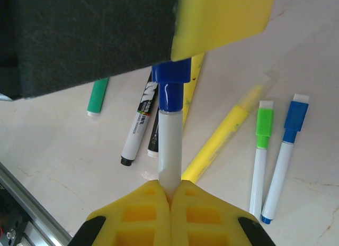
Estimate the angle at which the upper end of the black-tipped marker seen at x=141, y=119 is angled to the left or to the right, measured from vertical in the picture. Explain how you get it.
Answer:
Ends: upper x=156, y=73; lower x=125, y=165
Result: right by 19 degrees
